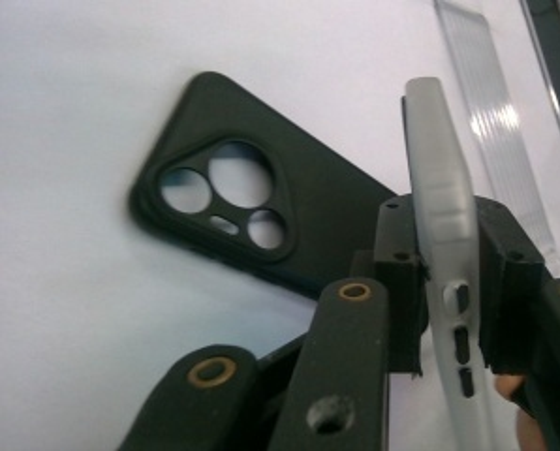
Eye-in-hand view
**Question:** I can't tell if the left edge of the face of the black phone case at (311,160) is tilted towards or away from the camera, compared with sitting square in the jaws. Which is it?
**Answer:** towards the camera

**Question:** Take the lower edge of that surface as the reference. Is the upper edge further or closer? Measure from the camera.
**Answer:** further

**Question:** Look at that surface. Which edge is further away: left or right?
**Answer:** the right edge

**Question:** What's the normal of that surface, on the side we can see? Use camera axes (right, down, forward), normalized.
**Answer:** (0.51, -0.25, -0.82)

